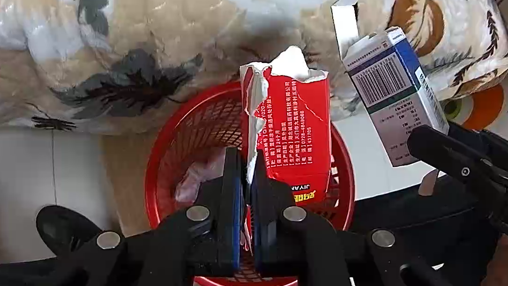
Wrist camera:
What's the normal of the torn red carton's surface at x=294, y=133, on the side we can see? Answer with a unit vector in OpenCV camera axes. (0.19, 0.12, -0.98)
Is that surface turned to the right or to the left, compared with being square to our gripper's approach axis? to the right
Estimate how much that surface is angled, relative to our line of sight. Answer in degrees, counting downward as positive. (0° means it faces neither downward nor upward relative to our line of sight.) 5
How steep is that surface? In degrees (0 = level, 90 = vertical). 17 deg
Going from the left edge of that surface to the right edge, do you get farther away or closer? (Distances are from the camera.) farther away
